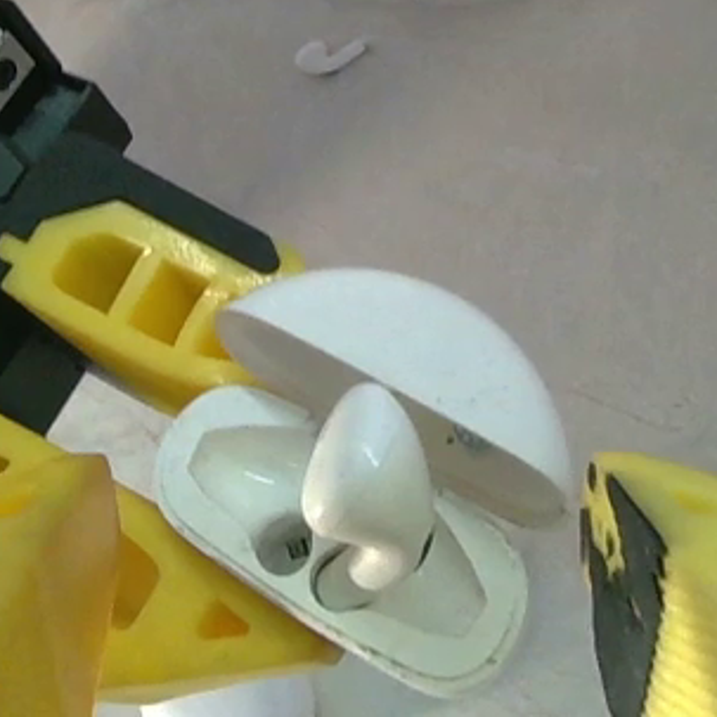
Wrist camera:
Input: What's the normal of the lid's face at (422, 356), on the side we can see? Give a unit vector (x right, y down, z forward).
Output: (0.06, -0.42, -0.91)
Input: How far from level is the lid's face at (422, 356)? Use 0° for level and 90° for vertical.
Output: 29 degrees
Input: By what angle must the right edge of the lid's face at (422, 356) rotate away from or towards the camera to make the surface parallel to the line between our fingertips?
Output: Turn it 3 degrees towards the camera
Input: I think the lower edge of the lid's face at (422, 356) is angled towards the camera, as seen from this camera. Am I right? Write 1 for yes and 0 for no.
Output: 1
